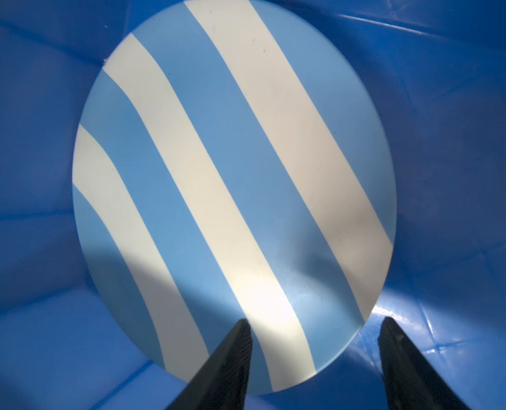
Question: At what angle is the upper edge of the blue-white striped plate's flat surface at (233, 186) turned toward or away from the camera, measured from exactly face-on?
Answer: Toward the camera by 3 deg.

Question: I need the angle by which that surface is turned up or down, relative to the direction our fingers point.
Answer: Up by 22 deg.

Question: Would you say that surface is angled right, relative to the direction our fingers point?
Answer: No.

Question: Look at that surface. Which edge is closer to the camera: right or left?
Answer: The right edge.

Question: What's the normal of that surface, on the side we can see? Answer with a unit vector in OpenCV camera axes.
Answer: [-0.50, 0.10, -0.86]

